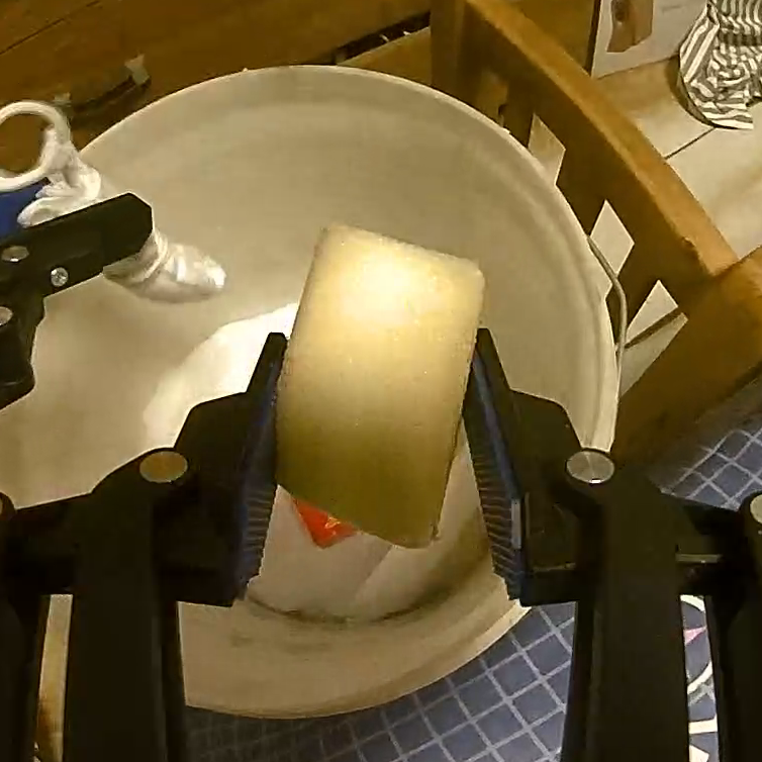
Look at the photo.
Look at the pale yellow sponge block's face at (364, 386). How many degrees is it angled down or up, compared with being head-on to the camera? Down by 2°
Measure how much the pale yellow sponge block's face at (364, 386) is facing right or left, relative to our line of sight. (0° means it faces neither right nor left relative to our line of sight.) Left by 5°
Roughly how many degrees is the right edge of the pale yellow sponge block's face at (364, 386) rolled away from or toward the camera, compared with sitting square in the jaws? Toward by 4°
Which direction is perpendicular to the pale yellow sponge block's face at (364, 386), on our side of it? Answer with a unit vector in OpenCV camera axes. [-0.05, 0.03, -1.00]
